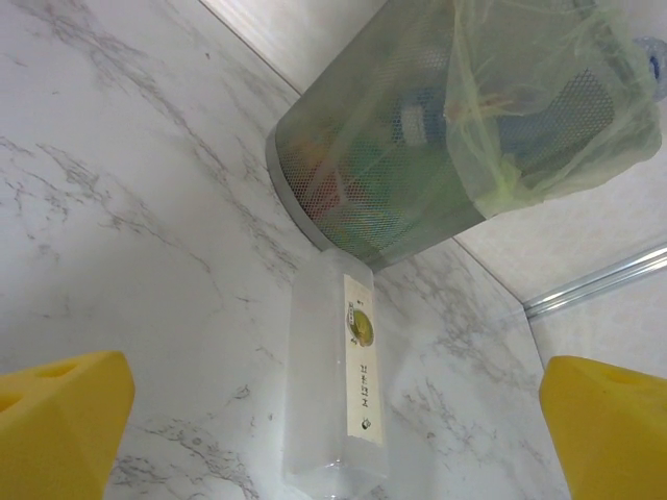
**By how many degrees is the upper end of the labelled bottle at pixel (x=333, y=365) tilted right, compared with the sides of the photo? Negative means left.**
-2

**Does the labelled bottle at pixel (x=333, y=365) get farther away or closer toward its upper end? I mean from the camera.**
farther away

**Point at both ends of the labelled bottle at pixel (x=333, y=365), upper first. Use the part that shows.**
(x=329, y=249) and (x=338, y=499)

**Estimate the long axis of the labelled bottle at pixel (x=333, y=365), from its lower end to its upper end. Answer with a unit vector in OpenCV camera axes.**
[-0.03, -0.77, 0.64]

